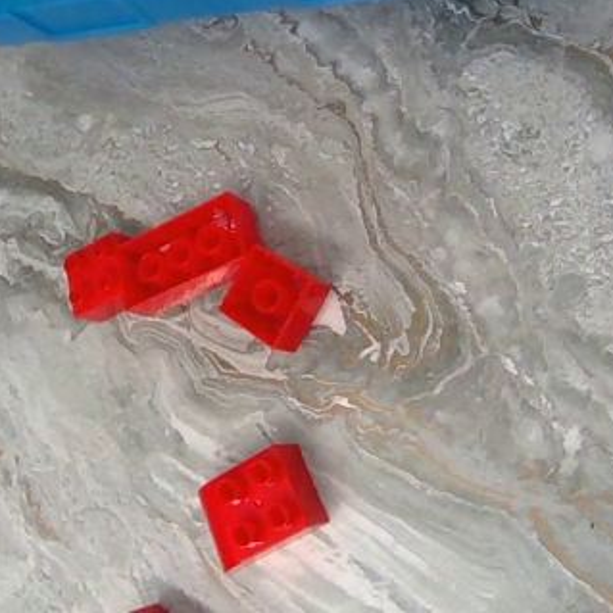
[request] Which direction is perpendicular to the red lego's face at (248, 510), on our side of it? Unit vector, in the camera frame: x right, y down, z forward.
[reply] [-0.42, -0.02, -0.91]
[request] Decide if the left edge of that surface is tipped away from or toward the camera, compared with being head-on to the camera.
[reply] Away from the camera
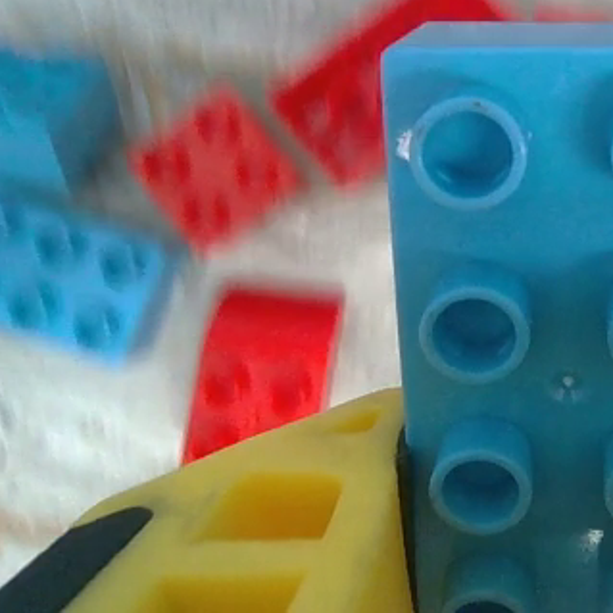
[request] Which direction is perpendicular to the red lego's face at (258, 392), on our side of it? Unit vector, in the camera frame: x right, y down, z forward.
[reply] [-0.16, 0.10, -0.98]
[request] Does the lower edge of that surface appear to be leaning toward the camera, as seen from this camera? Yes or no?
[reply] No
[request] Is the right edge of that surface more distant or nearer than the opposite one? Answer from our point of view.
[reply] Nearer
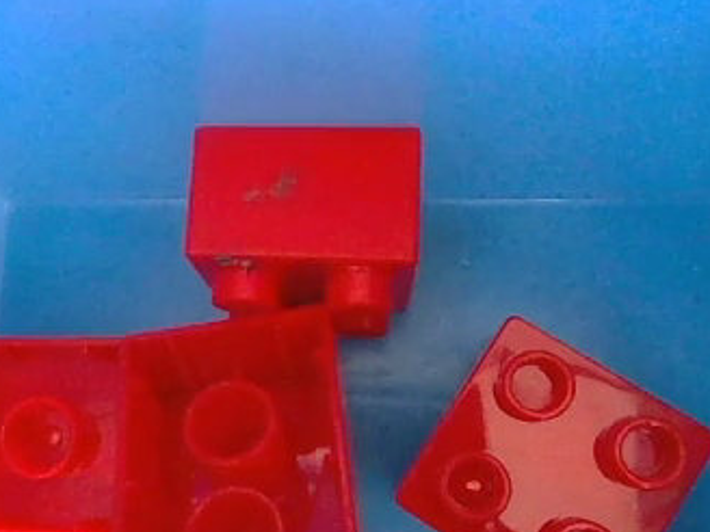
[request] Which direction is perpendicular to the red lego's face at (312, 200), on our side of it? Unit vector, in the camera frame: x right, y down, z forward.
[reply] [-0.01, -0.13, -0.99]
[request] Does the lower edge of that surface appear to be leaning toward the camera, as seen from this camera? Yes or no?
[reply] Yes
